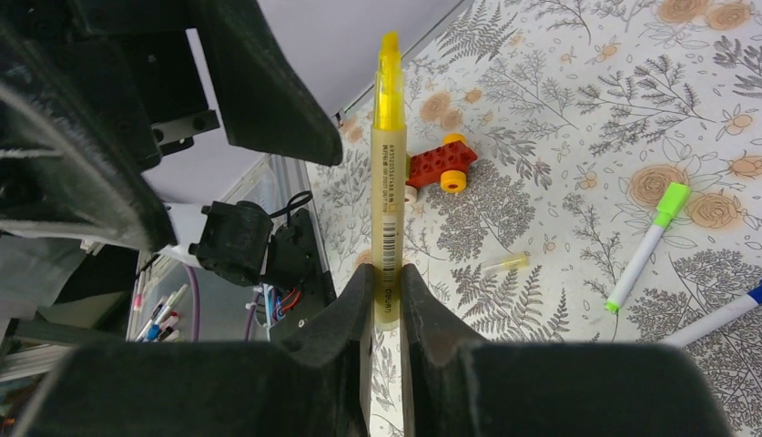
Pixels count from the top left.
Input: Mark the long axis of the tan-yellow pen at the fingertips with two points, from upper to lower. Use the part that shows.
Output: (391, 32) and (385, 330)
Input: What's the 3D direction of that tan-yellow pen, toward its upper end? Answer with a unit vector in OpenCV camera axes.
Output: [0.01, -0.90, -0.44]
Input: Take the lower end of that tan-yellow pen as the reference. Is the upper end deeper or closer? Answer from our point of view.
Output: Closer.
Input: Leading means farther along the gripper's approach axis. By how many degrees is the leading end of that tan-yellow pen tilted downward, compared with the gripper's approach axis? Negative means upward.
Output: -66
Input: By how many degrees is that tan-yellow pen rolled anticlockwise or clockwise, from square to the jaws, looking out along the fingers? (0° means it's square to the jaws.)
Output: 2 degrees clockwise.
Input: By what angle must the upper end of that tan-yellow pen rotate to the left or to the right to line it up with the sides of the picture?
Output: Turn it 1 degree to the left.
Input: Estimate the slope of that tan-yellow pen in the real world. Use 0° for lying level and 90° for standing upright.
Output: 40 degrees.
